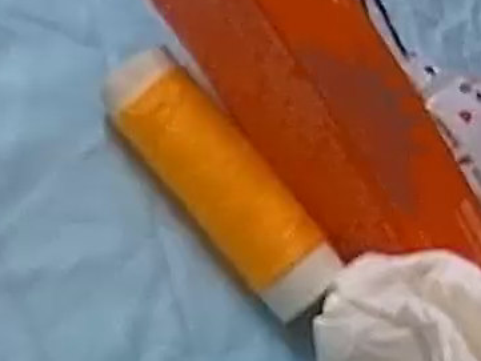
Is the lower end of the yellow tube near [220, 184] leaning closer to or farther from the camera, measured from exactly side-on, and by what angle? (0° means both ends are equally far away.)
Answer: 8° closer
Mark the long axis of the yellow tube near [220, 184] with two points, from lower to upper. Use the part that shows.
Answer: [318, 304] and [116, 68]
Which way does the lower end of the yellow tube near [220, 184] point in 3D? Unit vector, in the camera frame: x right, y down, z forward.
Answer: x=0.65, y=0.75, z=-0.12
